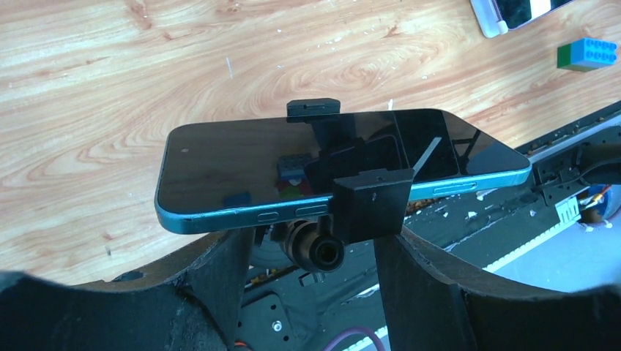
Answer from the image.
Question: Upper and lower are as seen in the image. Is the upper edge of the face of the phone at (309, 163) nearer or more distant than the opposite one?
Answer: More distant

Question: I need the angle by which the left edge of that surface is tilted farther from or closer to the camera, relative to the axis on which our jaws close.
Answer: Closer to the camera by 2°

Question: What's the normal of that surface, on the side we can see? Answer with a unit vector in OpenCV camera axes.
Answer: x=0.04, y=-0.83, z=-0.56

